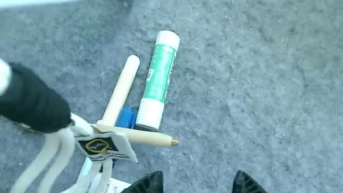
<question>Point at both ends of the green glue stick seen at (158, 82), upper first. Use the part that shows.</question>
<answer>(170, 31) and (147, 129)</answer>
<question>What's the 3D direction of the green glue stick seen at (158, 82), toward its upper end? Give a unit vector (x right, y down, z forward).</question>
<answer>x=0.21, y=-0.94, z=0.29</answer>
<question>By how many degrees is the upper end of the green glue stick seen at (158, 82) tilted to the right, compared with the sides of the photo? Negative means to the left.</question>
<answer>13</answer>
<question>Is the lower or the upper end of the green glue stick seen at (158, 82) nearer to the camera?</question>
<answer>Lower</answer>
